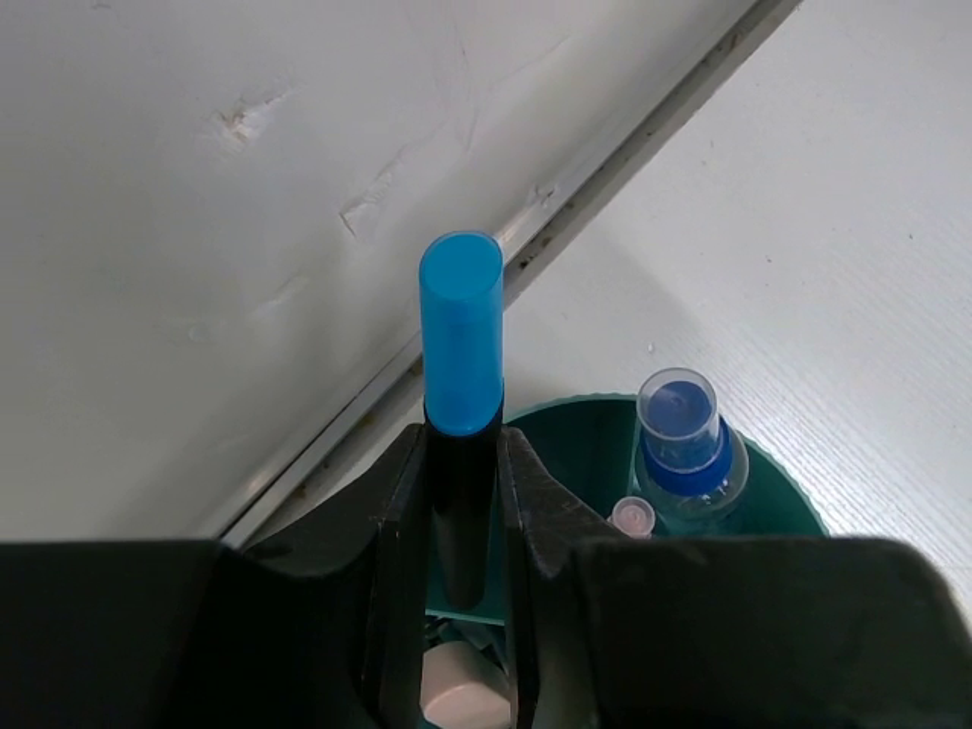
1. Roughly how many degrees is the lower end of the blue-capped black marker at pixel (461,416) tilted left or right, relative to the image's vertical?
0°
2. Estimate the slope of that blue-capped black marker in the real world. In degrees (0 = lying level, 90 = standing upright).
45°
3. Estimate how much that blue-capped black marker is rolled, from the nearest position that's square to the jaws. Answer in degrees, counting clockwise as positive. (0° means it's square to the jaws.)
2
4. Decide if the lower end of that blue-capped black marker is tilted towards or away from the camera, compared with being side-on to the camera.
Away from the camera
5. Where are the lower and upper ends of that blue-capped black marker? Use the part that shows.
(461,608) and (462,232)
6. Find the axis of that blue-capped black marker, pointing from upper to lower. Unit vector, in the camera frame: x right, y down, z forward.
(-0.03, 0.76, 0.65)
